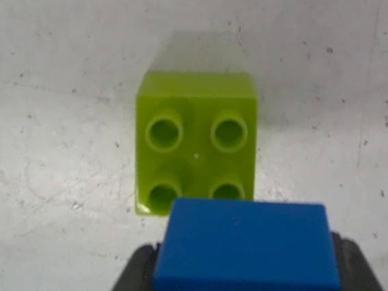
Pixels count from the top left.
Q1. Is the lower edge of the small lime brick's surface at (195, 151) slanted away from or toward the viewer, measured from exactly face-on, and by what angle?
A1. 20 degrees away

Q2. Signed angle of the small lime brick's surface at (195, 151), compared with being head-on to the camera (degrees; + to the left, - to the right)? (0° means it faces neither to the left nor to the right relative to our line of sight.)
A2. 2

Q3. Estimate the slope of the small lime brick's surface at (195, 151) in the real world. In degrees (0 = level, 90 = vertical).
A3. 5 degrees

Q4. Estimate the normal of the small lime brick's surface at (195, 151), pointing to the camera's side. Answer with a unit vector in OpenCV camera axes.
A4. (-0.03, 0.34, -0.94)

